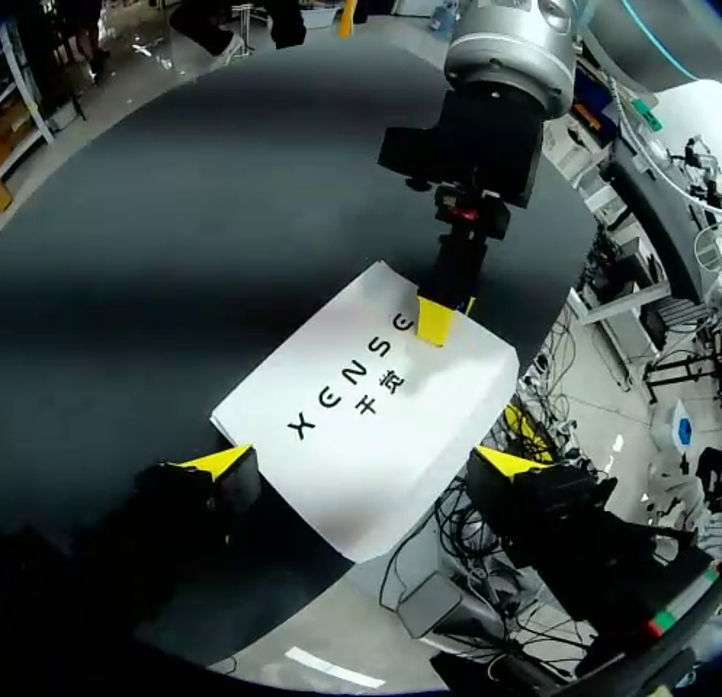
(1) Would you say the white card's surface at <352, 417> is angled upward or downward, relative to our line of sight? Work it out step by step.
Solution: Normal (right, down, forward): (-0.13, -0.50, -0.86)
Result: Up.
